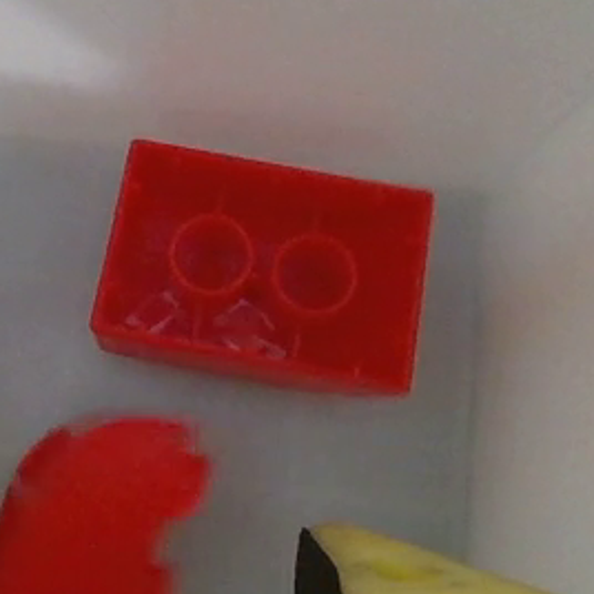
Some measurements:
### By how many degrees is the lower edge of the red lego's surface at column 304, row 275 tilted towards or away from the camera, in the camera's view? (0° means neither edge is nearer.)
Towards by 5 degrees

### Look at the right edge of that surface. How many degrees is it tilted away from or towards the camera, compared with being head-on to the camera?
Away by 8 degrees

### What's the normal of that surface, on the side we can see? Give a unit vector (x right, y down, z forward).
x=0.12, y=-0.07, z=-0.99

